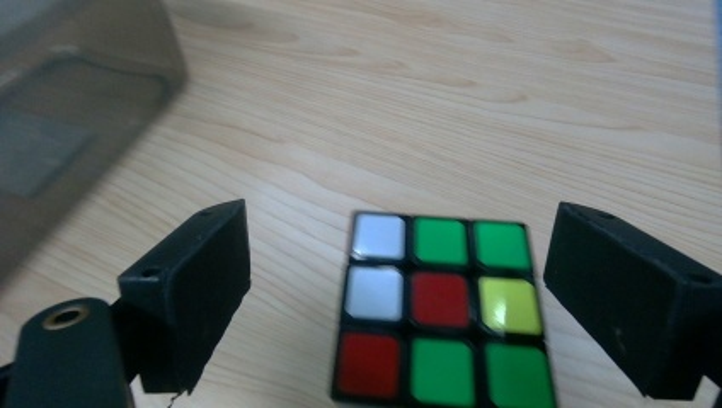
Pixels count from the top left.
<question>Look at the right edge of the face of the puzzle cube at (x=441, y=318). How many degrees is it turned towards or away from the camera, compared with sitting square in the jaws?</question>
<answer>Towards the camera by 2 deg.</answer>
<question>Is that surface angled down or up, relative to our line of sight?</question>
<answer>Up.</answer>
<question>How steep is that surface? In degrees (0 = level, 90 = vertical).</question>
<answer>1 deg.</answer>
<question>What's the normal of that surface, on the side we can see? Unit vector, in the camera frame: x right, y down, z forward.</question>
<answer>x=-0.02, y=-0.56, z=-0.83</answer>
